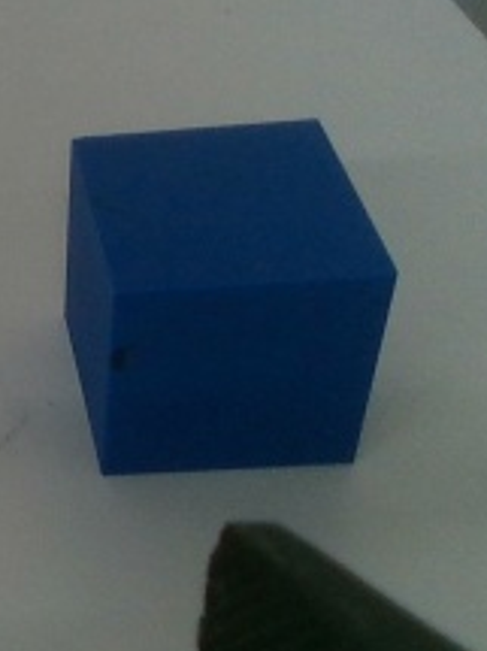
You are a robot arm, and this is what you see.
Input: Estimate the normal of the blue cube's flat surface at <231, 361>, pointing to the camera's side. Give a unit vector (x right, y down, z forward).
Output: x=0.21, y=0.67, z=-0.71
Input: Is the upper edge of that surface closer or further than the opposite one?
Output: closer
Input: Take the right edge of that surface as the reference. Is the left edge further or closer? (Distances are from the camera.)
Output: closer
